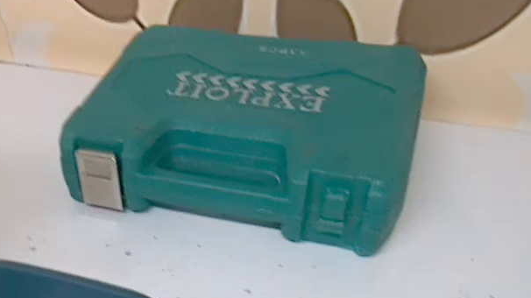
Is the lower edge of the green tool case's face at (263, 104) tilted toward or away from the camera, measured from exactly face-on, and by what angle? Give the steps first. Normal (right, down, forward): [0.07, -0.86, -0.51]
Result: Toward by 63 degrees.
